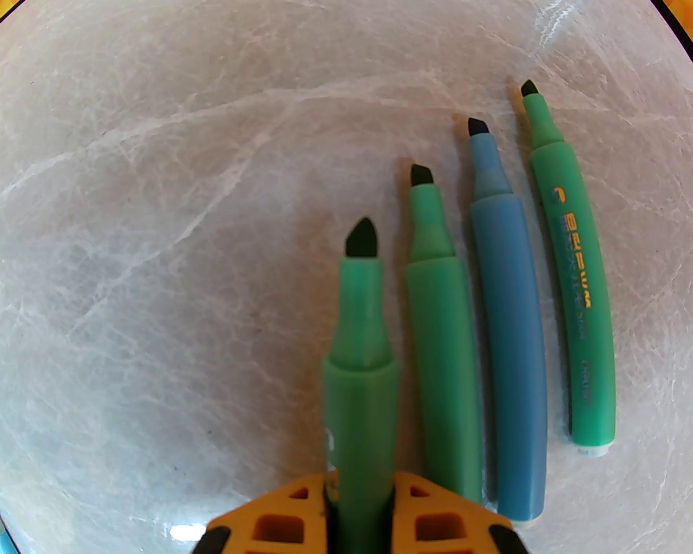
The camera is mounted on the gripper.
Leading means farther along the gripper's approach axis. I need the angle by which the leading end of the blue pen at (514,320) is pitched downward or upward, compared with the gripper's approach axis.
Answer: up by 59°
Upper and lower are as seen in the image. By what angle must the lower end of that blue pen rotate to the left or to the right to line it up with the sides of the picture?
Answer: turn it left by 6°
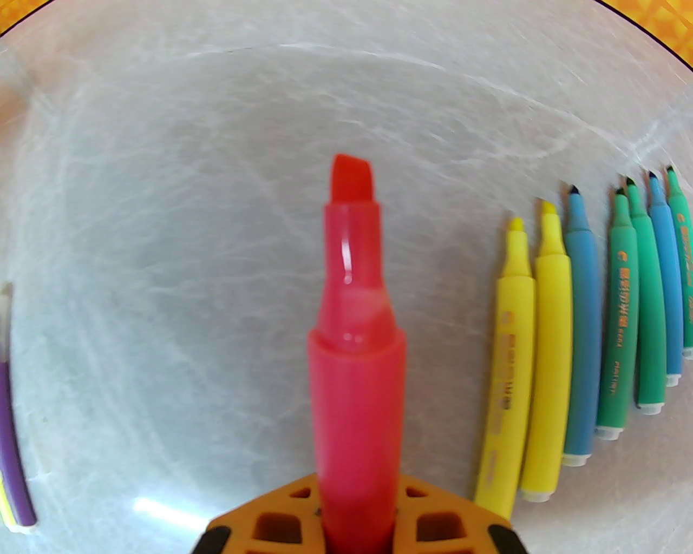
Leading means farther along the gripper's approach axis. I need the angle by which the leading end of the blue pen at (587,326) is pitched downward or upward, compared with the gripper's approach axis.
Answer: up by 51°
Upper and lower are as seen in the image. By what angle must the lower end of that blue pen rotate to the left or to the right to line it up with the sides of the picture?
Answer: 0°
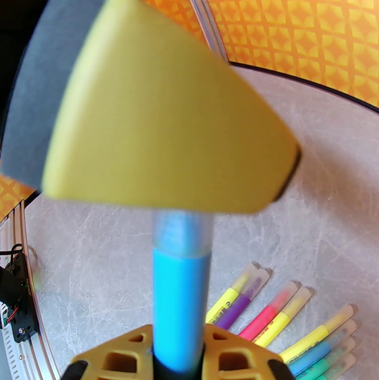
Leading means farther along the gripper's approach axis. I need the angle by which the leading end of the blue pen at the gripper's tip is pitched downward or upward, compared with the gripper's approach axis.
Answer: up by 72°
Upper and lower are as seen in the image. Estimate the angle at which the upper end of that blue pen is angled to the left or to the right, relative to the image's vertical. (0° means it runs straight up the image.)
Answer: right by 3°
